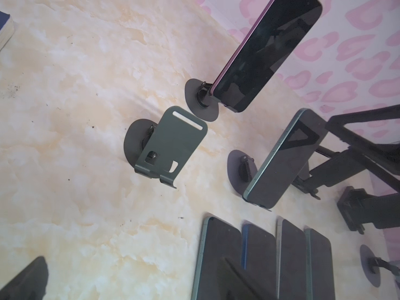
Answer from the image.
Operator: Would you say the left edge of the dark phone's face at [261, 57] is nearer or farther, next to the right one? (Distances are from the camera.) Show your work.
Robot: Normal (right, down, forward): (0.35, 0.53, -0.77)
Result: Nearer
